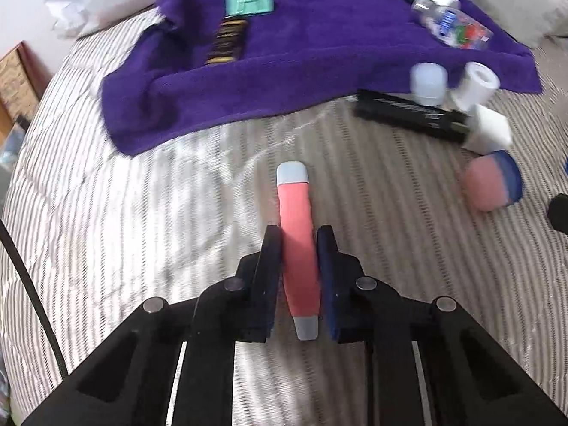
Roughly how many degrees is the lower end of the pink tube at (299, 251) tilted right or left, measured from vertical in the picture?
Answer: right by 6°
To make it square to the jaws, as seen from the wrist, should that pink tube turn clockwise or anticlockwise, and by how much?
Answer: turn it clockwise by 8°
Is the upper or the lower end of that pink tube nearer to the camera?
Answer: lower
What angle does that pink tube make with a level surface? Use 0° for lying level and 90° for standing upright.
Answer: 3°
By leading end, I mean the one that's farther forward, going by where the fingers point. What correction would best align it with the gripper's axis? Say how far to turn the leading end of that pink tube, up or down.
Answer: turn it down by 47°
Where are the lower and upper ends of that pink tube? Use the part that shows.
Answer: (308, 340) and (290, 161)
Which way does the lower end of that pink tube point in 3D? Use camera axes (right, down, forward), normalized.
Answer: (0.08, 0.95, -0.30)
